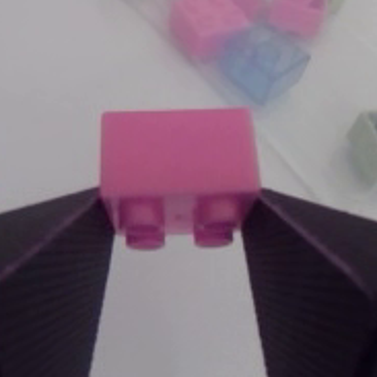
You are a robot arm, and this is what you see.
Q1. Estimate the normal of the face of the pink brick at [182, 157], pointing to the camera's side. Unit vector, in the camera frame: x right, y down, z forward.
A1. (0.05, -0.28, -0.96)

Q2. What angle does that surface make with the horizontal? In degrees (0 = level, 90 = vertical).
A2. 16°

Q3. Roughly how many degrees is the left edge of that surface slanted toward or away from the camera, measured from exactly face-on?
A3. Toward by 2°

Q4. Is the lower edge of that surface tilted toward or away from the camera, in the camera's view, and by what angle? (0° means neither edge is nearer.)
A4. Toward by 20°

